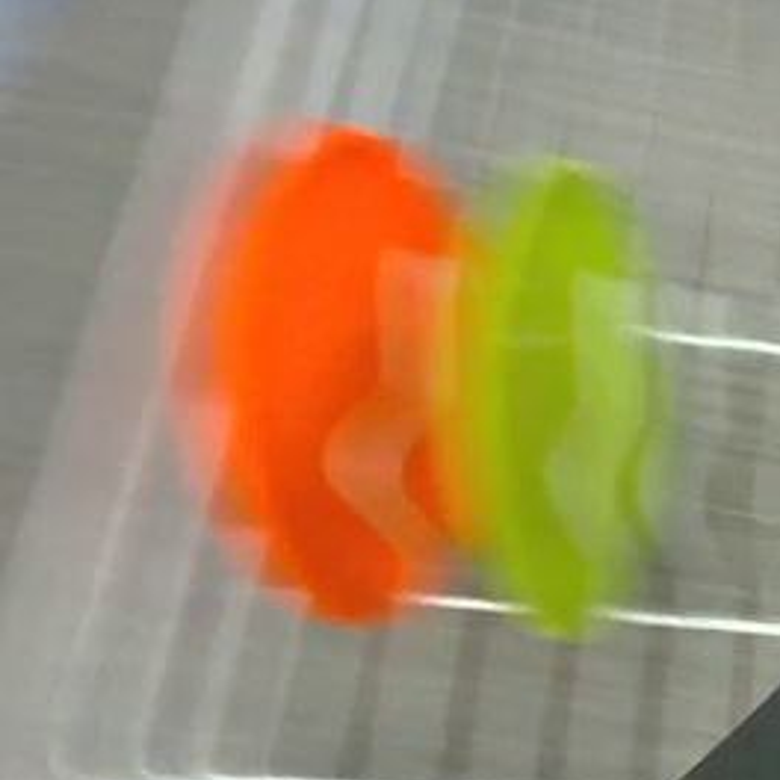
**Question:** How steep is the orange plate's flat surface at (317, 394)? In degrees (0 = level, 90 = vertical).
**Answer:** 59 degrees

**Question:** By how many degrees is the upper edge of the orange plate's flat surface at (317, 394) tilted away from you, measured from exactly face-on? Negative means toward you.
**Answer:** -5

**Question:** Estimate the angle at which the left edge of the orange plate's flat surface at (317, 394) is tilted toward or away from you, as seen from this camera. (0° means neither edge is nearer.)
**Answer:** Toward me by 38 degrees

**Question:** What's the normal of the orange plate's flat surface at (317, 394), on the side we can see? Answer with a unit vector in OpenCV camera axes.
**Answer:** [0.65, 0.07, -0.76]

